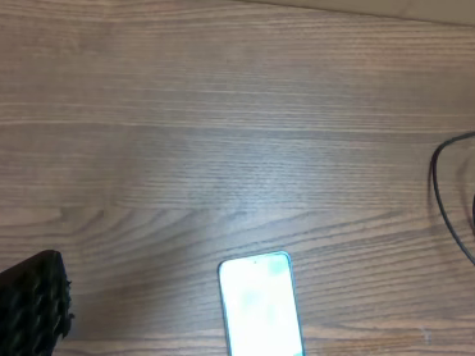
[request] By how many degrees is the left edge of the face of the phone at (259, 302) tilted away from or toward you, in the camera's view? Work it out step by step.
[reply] Normal (right, down, forward): x=0.13, y=-0.10, z=-0.99
Result: 10 deg toward me.
